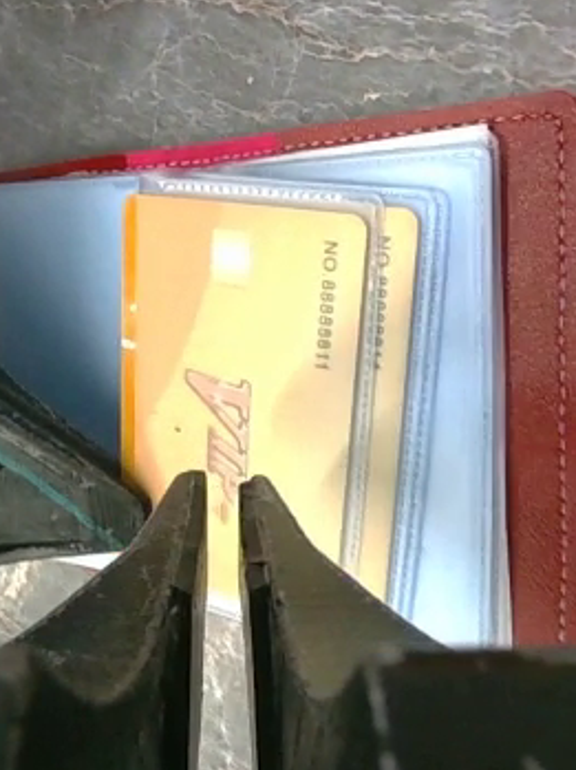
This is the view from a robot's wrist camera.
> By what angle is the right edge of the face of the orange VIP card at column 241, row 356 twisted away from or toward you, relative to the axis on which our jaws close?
toward me by 31°
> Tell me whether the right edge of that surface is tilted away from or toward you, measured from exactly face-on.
toward me
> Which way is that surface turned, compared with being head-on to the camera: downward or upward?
downward
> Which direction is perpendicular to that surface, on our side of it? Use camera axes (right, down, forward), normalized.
(-0.45, 0.21, -0.87)
